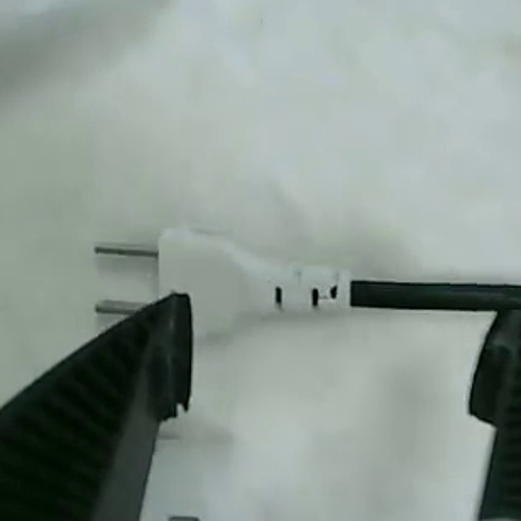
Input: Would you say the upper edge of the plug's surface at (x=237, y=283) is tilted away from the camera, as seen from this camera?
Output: no
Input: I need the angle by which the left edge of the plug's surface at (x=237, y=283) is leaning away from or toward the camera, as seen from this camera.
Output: 16° away from the camera
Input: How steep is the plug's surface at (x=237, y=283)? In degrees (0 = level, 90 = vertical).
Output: 1°
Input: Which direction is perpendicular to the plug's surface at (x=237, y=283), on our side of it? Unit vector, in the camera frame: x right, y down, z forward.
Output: (-0.24, 0.17, -0.96)
